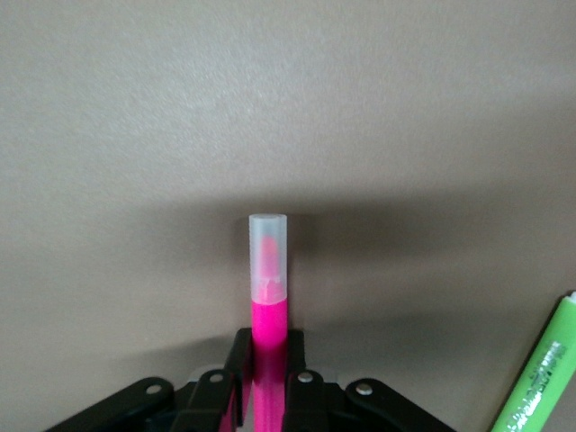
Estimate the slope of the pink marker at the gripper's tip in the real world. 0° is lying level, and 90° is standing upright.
0°

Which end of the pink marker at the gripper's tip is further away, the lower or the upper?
the lower end

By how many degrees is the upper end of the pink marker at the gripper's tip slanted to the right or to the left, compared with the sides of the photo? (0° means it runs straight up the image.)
to the left by 1°

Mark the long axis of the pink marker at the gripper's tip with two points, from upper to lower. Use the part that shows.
column 267, row 214 and column 270, row 431

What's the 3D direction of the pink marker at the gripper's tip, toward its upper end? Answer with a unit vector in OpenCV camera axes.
[0.00, -0.99, -0.16]

